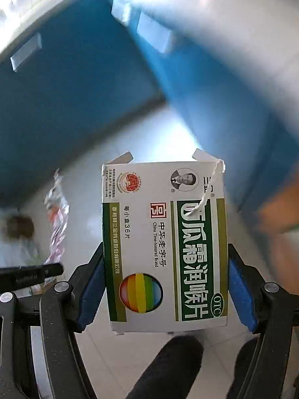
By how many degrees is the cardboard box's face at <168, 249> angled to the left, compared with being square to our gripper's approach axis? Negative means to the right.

-3

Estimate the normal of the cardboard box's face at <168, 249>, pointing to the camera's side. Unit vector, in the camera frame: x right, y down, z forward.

[-0.04, -0.14, -0.99]

